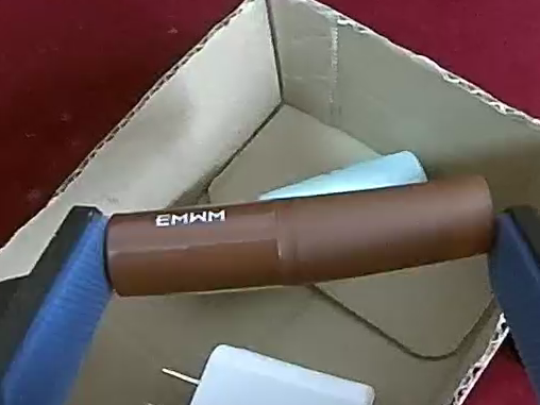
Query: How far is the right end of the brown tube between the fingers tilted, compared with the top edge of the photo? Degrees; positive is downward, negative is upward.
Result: -6
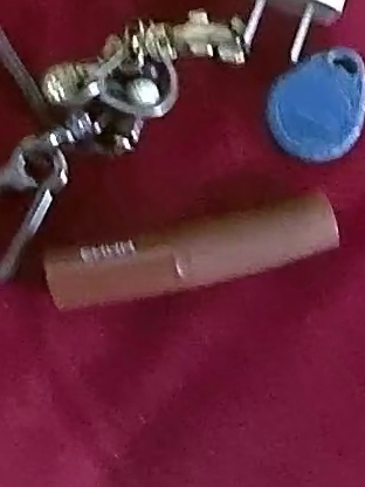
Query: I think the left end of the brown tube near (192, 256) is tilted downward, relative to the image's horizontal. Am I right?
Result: yes
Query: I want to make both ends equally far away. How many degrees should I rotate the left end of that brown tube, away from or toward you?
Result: turn it 3° away from me
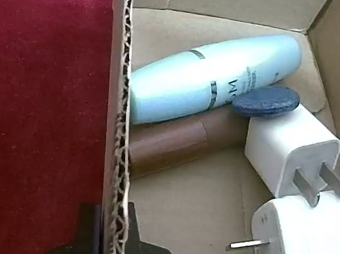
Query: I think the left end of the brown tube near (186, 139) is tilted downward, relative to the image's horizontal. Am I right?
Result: yes
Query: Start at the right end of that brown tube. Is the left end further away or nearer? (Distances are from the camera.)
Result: nearer
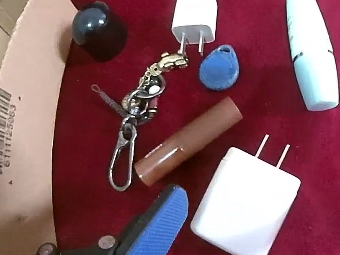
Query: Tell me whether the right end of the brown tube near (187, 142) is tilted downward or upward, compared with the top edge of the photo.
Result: upward
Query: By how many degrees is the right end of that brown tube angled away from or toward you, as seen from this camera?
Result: 6° toward me
